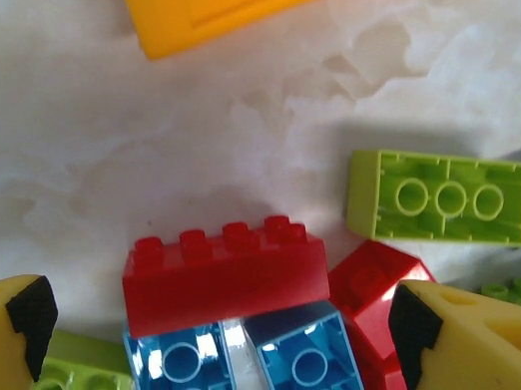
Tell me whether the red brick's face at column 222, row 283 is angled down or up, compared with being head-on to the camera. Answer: Down
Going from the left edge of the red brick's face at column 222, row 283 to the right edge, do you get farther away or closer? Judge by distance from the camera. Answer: Farther away
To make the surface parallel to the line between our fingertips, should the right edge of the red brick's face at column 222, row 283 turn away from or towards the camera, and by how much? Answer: Turn it 9 deg towards the camera
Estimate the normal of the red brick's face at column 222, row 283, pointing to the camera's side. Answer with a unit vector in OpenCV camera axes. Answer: [0.25, 0.10, -0.96]
